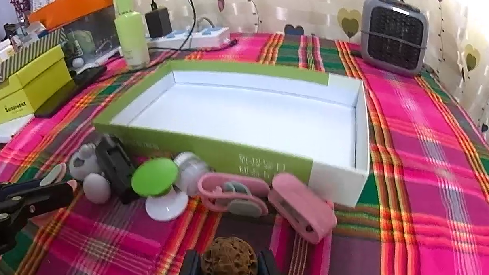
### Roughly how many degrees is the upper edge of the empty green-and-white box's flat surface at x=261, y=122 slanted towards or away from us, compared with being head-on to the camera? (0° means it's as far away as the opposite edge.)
away from us by 55°

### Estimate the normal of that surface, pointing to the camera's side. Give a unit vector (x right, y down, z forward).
x=-0.06, y=-0.78, z=-0.62

